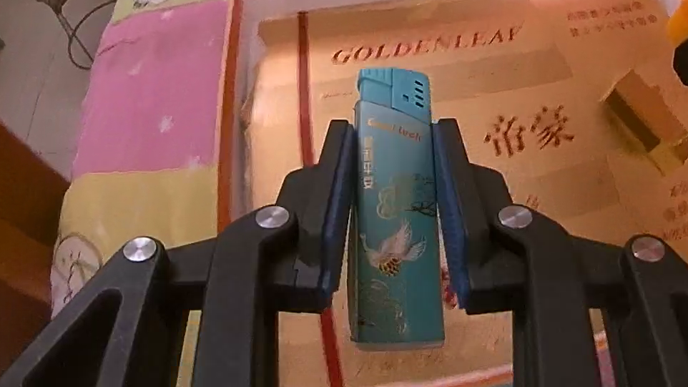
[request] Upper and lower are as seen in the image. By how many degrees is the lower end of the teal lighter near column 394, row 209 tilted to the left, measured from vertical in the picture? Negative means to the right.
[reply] -2
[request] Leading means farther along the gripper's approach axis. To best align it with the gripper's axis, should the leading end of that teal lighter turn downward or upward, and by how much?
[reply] Turn it downward by 40 deg
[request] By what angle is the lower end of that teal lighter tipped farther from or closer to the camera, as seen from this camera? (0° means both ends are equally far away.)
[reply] Closer to the camera by 11 deg
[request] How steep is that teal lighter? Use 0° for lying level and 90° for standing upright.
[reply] 10 deg
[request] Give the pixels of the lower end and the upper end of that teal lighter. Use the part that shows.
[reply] column 398, row 348 and column 391, row 67
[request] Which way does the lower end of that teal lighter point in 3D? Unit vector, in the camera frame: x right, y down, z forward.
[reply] x=-0.02, y=0.98, z=-0.21
